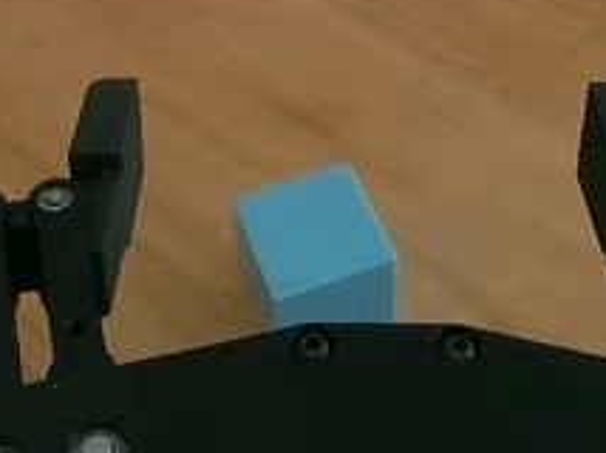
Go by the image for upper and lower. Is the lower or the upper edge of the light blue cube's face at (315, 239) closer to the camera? lower
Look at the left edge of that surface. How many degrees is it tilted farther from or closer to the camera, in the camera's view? 4° farther
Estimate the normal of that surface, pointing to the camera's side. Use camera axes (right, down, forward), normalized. (-0.06, -0.61, -0.79)
